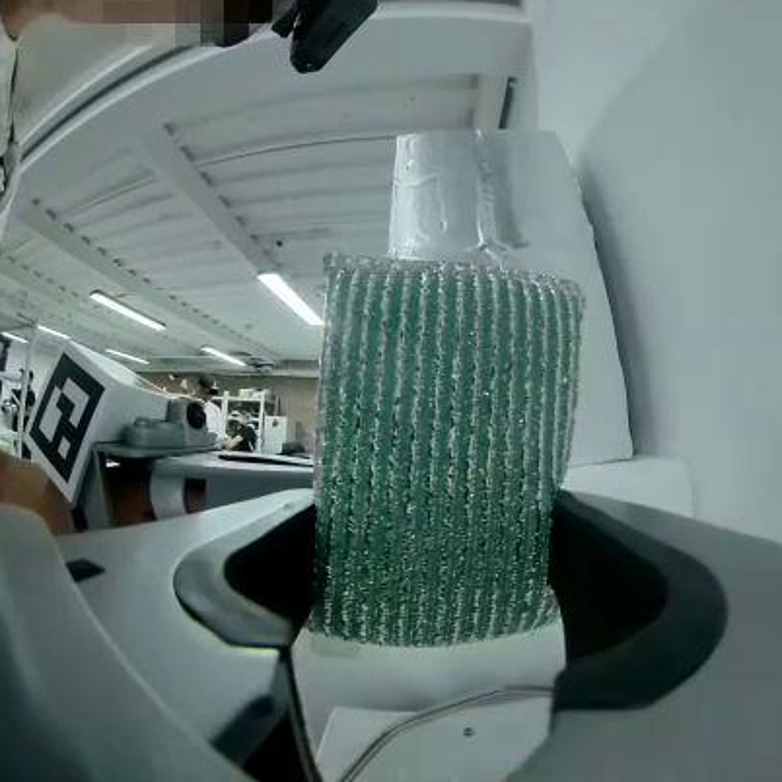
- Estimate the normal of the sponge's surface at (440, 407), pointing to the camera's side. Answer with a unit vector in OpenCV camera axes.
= x=-0.08, y=-0.06, z=-0.99
